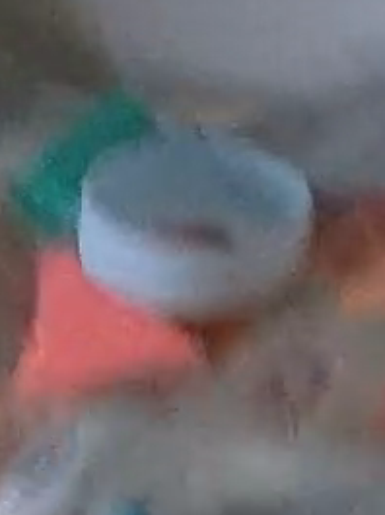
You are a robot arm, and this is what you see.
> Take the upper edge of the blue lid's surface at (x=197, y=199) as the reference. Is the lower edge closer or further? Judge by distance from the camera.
Closer
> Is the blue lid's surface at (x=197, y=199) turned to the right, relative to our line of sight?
Yes
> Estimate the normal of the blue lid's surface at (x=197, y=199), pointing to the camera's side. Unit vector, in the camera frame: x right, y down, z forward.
(0.09, -0.84, -0.54)
